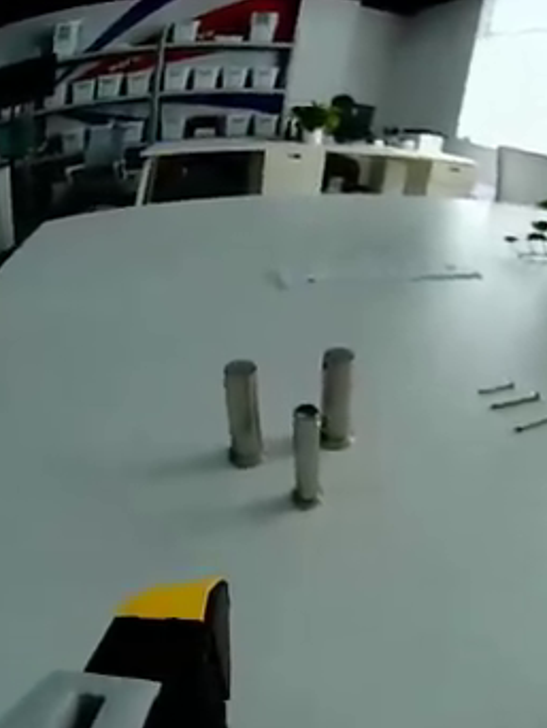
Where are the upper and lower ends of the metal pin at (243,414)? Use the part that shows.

(239,360) and (248,467)

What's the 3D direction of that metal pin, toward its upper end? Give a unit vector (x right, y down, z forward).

[-0.01, -0.87, -0.48]

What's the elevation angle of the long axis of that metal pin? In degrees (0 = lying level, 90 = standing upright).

88°

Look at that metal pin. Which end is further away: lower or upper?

the lower end

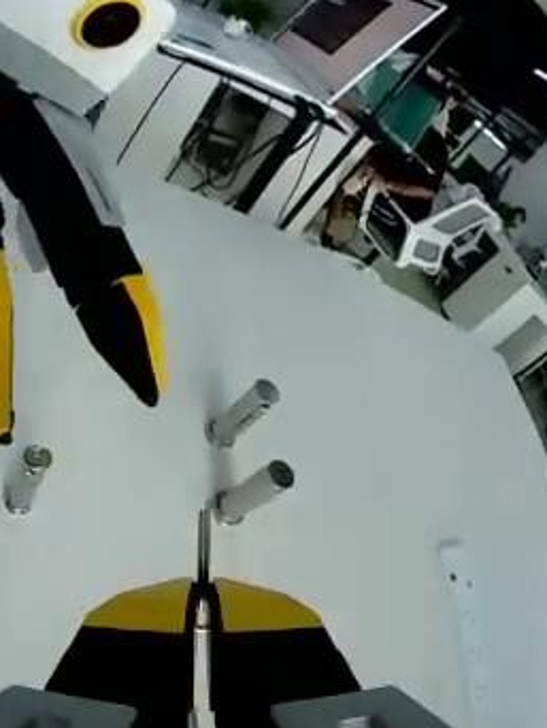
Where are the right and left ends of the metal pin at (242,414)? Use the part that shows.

(273,386) and (210,442)

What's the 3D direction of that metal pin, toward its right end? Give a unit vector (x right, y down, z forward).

[0.60, -0.57, -0.56]

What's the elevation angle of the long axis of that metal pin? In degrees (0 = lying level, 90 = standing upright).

88°

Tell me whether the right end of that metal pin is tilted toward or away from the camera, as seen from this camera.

toward the camera

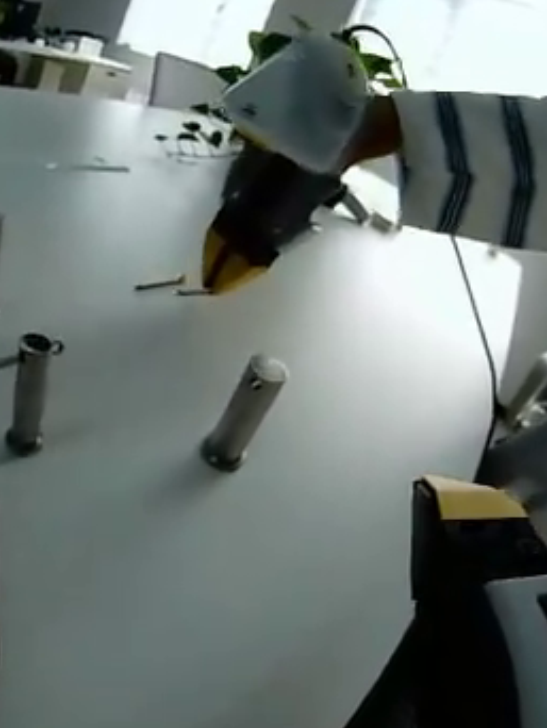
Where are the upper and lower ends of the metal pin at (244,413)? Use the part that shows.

(274,359) and (214,466)

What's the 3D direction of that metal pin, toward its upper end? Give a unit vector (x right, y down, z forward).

[0.40, -0.75, -0.53]

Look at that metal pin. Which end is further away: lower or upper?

the lower end

